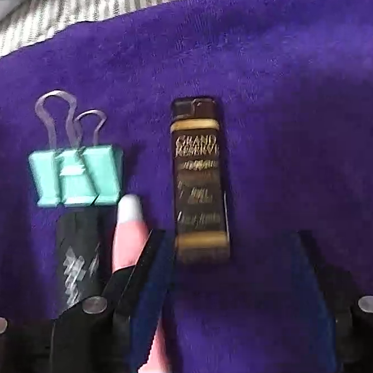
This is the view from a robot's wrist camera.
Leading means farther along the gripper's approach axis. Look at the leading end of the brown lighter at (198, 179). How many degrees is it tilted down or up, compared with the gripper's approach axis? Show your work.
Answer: Ends: upper (194, 97); lower (202, 262)
Axis, lower to upper (right, down, forward): [-0.03, -0.93, 0.37]
Fingers: [0.11, -0.36, 0.93]
Result: up by 47°
